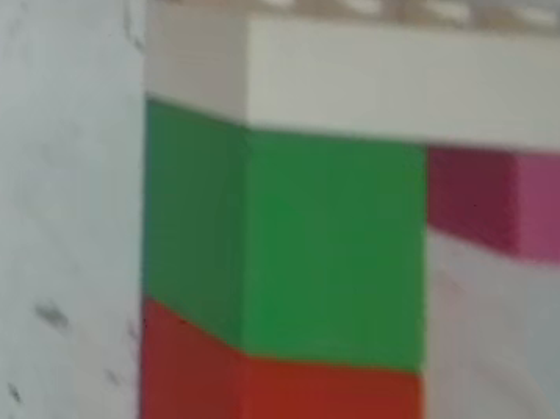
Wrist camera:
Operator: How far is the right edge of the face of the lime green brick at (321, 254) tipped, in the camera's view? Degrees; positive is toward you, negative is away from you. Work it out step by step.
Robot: Normal (right, down, forward): (0.54, 0.21, -0.82)
Result: -35
